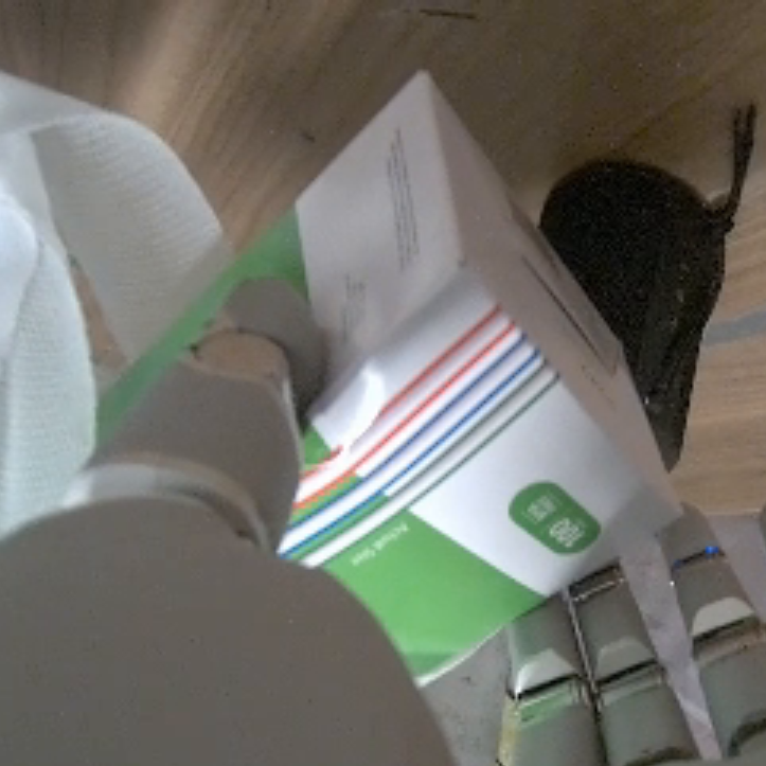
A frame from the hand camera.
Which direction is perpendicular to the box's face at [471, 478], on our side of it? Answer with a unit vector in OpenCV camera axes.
x=0.05, y=0.55, z=-0.83

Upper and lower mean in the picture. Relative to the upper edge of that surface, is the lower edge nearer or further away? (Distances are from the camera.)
further away

